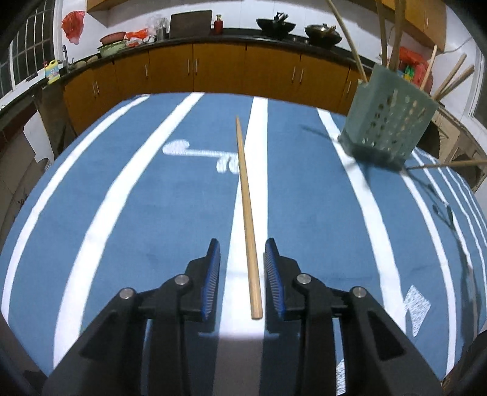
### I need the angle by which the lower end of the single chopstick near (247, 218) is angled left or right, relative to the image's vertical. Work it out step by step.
Ends: lower (258, 319); upper (237, 116)
Result: right by 6°

